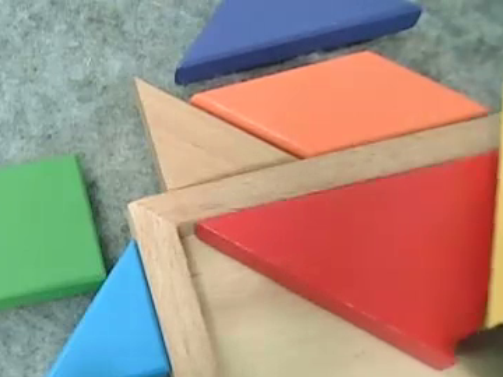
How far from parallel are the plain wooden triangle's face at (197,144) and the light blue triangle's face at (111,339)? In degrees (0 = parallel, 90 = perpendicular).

3 degrees.

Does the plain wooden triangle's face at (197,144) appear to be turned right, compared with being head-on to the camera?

Yes.

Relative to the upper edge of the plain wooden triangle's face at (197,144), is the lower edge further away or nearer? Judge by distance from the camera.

Nearer.

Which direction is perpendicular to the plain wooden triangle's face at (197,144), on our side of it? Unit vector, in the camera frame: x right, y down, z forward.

(0.27, -0.49, -0.83)

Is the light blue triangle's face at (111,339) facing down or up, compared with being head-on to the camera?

Up.

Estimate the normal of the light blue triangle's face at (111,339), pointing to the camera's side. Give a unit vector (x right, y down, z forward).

(0.25, -0.45, -0.86)

